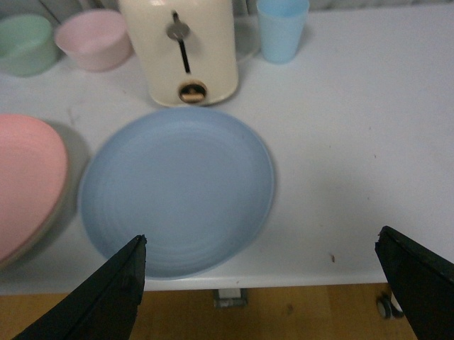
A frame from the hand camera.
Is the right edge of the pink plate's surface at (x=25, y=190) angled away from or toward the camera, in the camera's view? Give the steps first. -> Normal (right, down, forward): (-0.08, -0.53, -0.85)
Result: Toward the camera
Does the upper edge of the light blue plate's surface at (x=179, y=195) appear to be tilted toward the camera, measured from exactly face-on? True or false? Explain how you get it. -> Normal (right, down, forward): (-0.06, -0.52, -0.85)
Result: False
